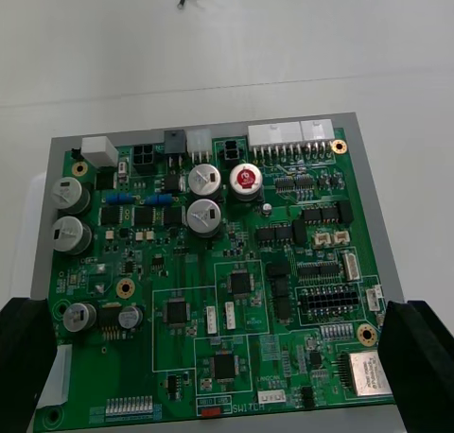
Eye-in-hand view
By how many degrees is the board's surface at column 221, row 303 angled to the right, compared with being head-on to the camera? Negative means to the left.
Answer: -3
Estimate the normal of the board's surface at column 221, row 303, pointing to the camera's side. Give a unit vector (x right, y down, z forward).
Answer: x=-0.04, y=-0.21, z=-0.98
